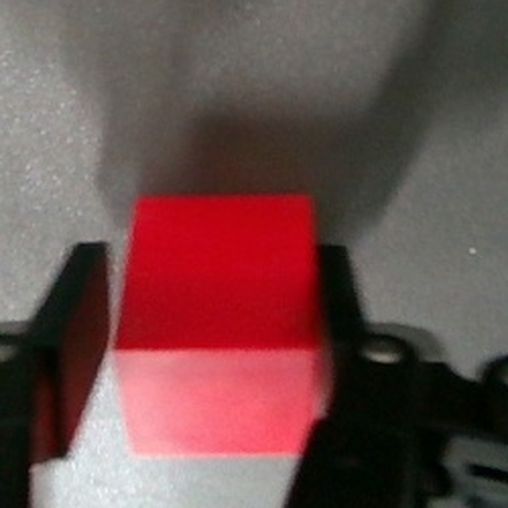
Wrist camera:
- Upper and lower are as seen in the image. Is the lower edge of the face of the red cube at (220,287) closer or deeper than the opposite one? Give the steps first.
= Normal (right, down, forward): (-0.02, -0.61, -0.79)
Result: closer
